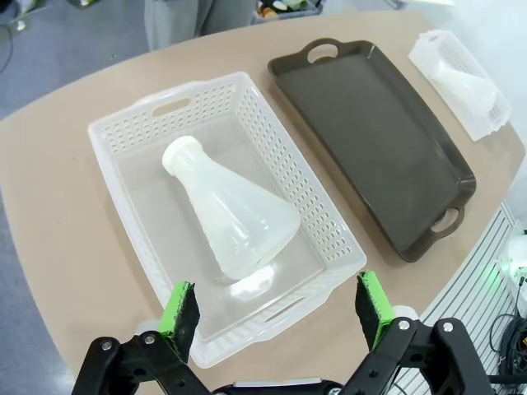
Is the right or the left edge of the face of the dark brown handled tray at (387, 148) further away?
right
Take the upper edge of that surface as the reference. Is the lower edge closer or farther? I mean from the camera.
closer
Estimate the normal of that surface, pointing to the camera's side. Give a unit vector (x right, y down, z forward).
x=0.23, y=-0.34, z=-0.91
